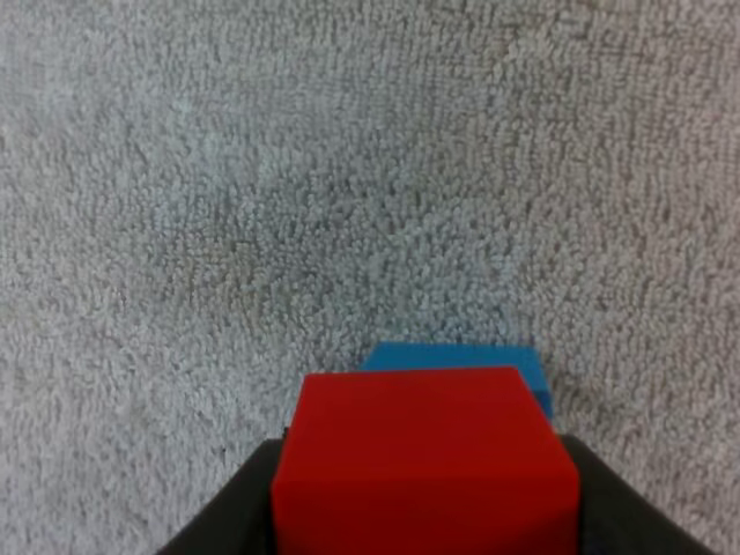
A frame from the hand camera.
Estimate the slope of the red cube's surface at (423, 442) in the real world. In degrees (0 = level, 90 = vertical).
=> 80°.
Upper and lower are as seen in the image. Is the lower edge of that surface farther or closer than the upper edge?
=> Closer.
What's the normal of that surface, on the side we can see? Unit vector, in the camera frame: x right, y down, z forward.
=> [-0.05, -0.97, -0.24]
